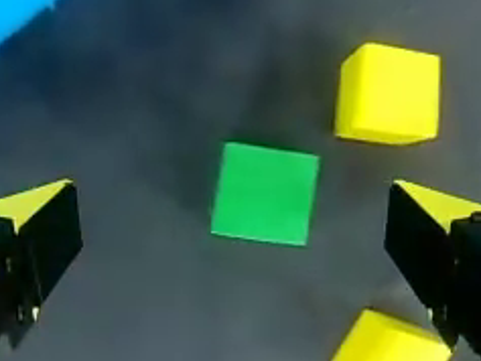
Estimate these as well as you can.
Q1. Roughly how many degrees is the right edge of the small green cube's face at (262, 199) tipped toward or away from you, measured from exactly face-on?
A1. Away by 6°

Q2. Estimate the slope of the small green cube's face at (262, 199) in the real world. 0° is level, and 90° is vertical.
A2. 1°

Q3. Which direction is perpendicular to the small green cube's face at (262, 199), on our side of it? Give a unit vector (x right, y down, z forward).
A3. x=0.05, y=-0.01, z=-1.00

